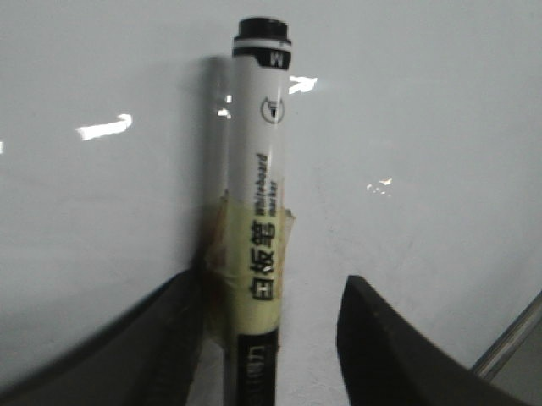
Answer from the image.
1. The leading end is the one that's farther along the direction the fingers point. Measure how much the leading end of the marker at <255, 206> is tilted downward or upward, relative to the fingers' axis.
74 degrees upward
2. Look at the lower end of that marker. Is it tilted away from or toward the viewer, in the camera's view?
away from the viewer
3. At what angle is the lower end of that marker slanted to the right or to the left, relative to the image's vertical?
1 degree to the left
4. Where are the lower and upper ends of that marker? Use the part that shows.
<250, 405> and <260, 17>
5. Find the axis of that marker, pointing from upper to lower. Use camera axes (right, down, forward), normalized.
(-0.03, 0.99, 0.12)
